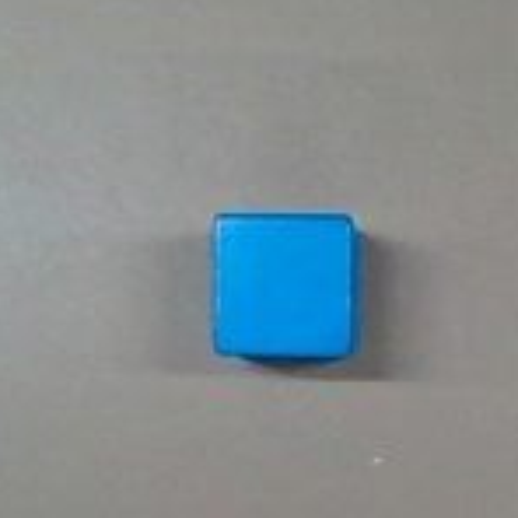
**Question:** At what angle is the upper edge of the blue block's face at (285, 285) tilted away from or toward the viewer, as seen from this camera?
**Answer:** away by 5 deg

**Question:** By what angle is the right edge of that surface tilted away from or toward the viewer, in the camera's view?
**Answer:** toward by 6 deg

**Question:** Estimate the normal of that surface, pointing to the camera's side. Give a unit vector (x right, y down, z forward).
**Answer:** (-0.12, -0.10, -0.99)

